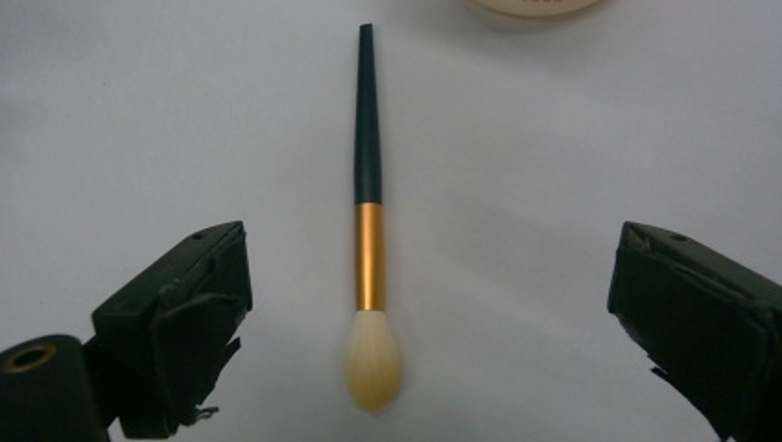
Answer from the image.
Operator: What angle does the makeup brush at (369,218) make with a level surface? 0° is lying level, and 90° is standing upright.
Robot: 1 degree
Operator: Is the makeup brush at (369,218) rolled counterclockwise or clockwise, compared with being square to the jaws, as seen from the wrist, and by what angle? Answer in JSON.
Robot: {"direction": "CCW", "degrees": 2}
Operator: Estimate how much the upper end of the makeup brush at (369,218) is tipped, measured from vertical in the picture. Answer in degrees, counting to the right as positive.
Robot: -1
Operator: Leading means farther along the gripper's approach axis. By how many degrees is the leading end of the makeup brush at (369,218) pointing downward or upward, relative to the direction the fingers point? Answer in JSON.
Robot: {"direction": "up", "degrees": 56}
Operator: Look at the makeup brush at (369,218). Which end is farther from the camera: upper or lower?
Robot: upper
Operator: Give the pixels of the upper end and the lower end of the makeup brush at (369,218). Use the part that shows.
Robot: (365,24) and (372,409)
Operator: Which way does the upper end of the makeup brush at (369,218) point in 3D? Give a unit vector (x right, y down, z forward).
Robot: [-0.03, -0.96, 0.28]
